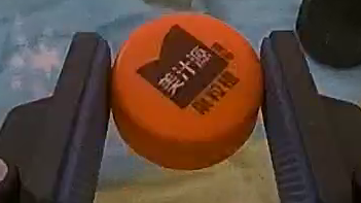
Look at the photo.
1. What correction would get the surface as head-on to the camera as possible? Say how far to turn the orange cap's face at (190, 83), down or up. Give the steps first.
Normal (right, down, forward): (0.01, -0.43, -0.90)
Result: turn it down by 27°
